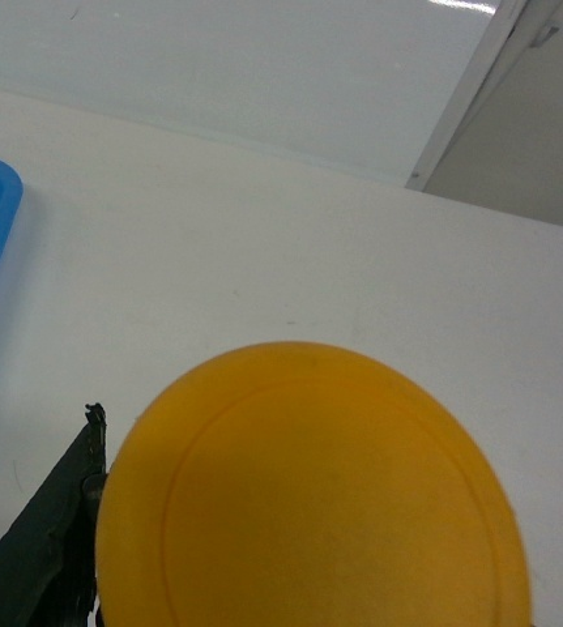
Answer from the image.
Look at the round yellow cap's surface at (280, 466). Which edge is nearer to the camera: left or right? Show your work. Normal (right, down, forward): (0.15, -0.23, -0.96)
Result: left
